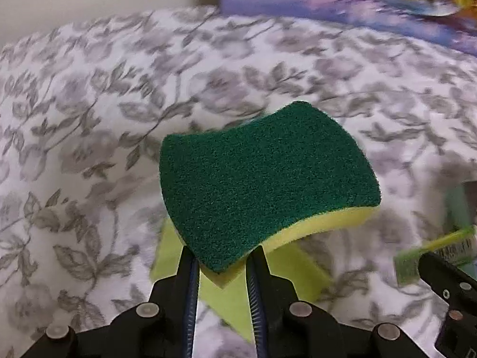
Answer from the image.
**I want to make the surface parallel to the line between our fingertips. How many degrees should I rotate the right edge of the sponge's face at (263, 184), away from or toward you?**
turn it away from me by 4°

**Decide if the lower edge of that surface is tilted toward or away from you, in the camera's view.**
toward

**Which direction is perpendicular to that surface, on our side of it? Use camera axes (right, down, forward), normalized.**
[-0.01, -0.53, -0.85]

